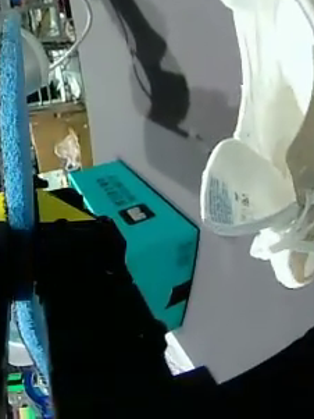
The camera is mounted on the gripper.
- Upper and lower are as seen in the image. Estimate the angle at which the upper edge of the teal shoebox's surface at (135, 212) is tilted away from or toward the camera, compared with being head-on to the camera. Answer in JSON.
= {"direction": "away", "degrees": 55}
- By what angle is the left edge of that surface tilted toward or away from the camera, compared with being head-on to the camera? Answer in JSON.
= {"direction": "away", "degrees": 5}
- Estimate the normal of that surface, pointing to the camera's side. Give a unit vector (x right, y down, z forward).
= (-0.02, -0.82, -0.57)
